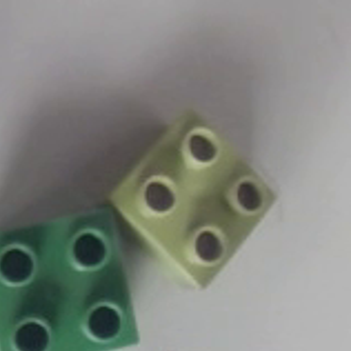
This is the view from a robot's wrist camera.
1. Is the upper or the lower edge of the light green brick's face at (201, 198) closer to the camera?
Lower
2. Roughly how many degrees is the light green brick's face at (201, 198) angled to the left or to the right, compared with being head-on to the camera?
19 deg right
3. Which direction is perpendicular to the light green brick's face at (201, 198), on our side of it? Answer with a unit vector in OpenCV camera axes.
(0.28, -0.18, -0.94)
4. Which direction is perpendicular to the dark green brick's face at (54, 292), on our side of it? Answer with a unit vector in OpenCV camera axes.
(0.32, -0.16, -0.93)
